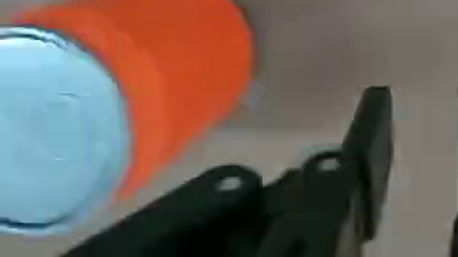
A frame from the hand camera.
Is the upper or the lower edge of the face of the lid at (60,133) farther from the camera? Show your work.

Normal (right, down, forward): [-0.42, 0.38, -0.83]
Result: Lower.

